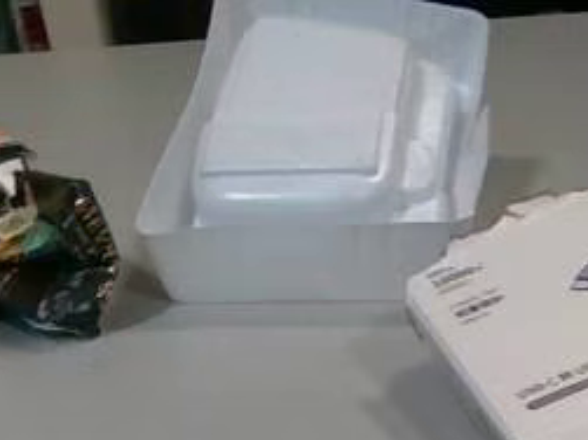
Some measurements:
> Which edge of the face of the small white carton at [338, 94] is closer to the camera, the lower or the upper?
the lower edge
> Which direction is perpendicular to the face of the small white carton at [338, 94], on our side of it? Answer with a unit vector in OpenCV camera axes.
x=0.03, y=-0.78, z=-0.62
